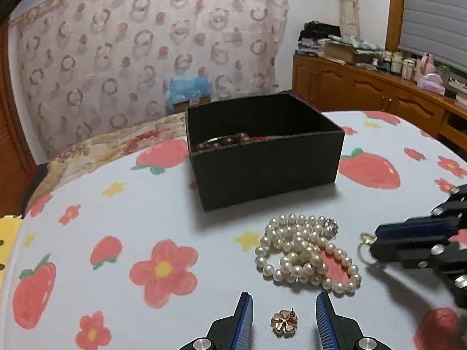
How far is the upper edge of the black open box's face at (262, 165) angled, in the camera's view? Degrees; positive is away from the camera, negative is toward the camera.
-32
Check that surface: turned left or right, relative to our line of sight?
Right
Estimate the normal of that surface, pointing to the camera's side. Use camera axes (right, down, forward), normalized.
[0.22, 0.54, -0.82]
